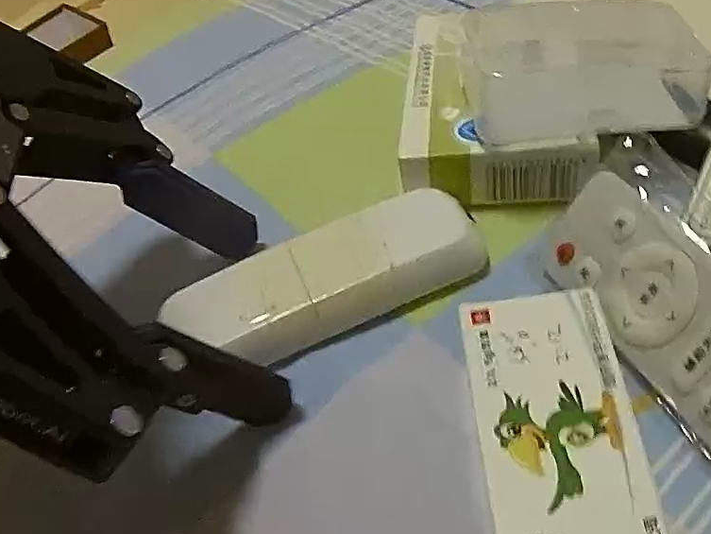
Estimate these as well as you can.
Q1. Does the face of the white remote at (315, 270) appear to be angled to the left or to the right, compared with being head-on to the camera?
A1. to the left

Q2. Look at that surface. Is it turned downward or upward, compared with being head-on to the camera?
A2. upward

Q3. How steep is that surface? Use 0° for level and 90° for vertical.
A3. 1 degree

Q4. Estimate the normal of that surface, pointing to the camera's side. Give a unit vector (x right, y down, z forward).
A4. x=-0.20, y=-0.68, z=-0.70

